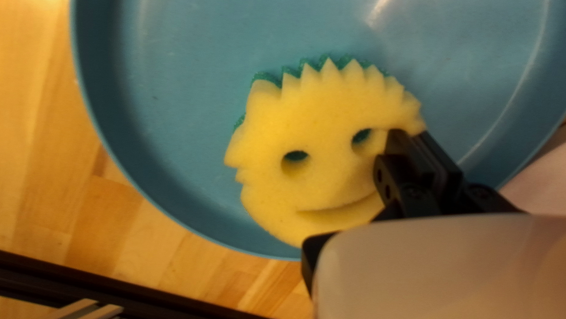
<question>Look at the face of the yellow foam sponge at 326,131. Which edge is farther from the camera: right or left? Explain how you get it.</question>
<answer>Normal (right, down, forward): [0.07, 0.47, -0.88]
Result: The right edge</answer>
